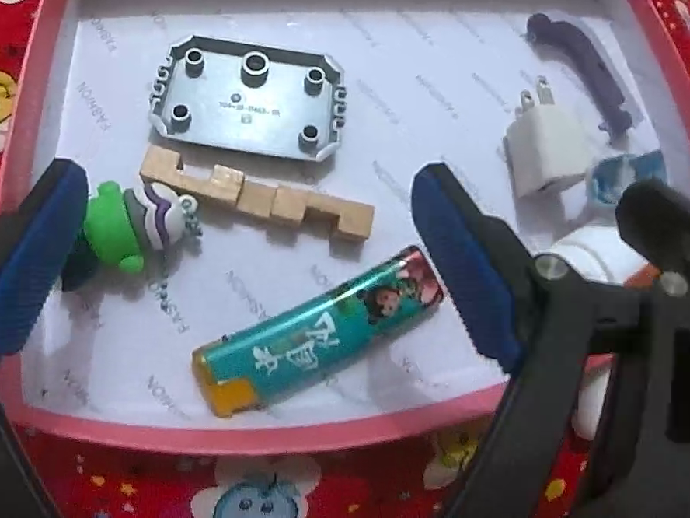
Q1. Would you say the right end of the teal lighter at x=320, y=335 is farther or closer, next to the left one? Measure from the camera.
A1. Farther

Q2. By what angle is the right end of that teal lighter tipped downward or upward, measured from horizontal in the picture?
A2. Up by 29°

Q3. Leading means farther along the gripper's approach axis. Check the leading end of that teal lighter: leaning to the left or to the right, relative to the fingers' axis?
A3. Right

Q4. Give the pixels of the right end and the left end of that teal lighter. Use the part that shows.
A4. x=430, y=266 and x=202, y=391

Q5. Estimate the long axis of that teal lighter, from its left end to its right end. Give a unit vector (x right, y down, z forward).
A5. (0.83, -0.48, 0.28)

